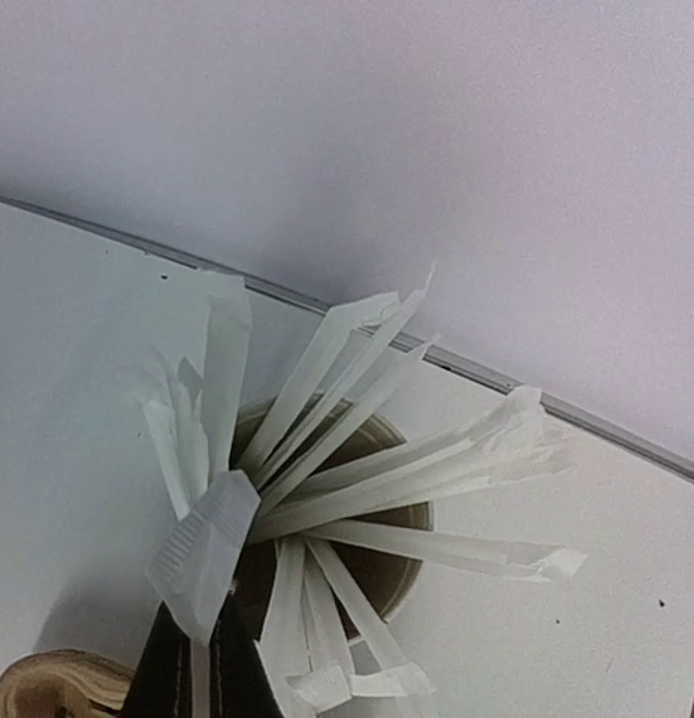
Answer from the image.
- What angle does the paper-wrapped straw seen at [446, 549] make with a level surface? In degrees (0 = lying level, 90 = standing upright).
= 56°
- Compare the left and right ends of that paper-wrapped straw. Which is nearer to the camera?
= right
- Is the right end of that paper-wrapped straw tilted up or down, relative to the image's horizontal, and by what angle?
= down by 10°
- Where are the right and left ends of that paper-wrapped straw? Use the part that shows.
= [583, 569] and [311, 523]
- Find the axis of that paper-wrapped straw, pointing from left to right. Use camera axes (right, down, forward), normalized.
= [0.71, -0.10, -0.70]
